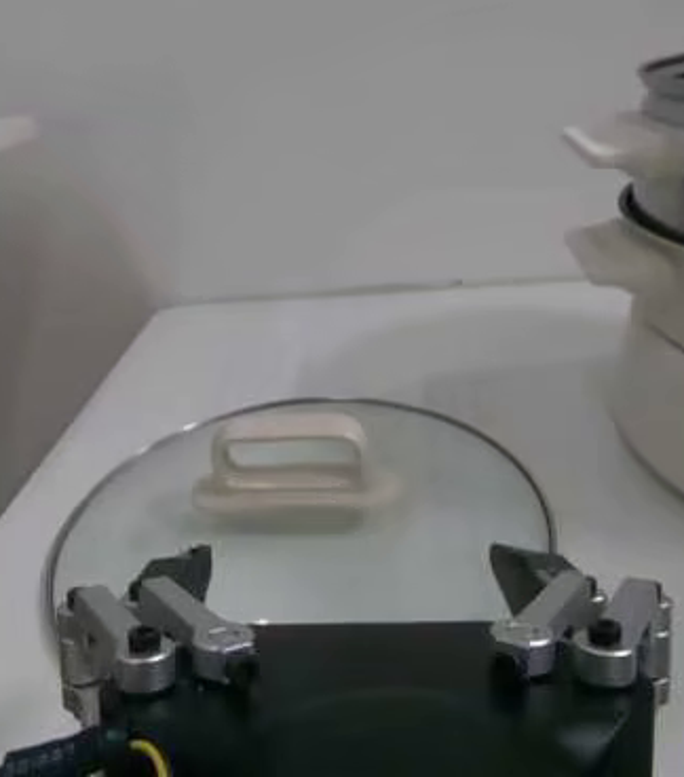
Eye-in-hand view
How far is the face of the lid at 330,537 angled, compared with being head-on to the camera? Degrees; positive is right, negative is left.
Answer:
-8
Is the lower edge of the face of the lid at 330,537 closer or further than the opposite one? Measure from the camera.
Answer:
Closer
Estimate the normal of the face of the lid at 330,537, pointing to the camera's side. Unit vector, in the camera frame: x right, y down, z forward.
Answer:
x=-0.08, y=-0.87, z=-0.49
